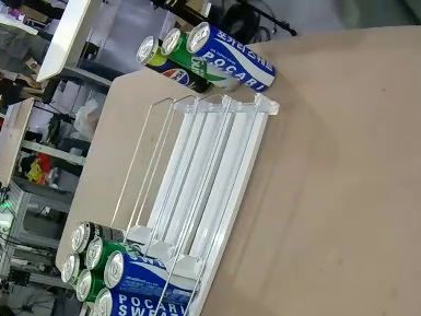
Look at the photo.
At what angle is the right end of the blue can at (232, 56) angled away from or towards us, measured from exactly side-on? away from us by 30 degrees
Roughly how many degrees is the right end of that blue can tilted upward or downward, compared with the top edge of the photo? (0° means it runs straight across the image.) downward by 32 degrees
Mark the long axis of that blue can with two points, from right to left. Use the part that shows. (272, 83) and (190, 32)
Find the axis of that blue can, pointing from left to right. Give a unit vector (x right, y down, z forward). [0.75, 0.35, 0.56]
